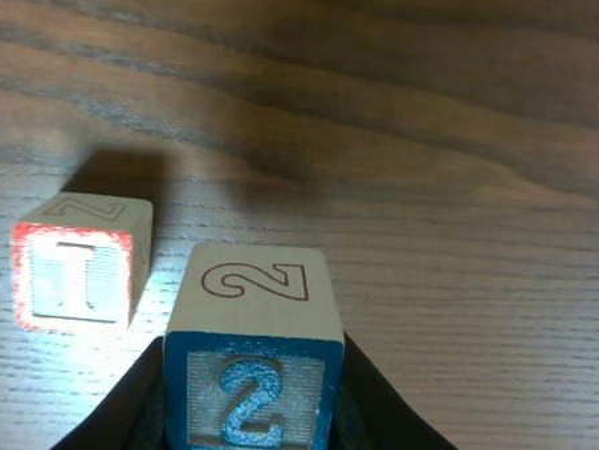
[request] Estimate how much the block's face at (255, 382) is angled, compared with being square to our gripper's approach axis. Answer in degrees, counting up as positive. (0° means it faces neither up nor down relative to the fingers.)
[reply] 9
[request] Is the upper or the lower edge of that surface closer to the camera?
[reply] the upper edge
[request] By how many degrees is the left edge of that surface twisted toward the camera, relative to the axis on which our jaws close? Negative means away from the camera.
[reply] 0
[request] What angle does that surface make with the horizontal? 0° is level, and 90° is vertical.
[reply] 3 degrees
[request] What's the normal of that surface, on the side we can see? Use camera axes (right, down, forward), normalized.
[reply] [0.11, 0.30, -0.95]
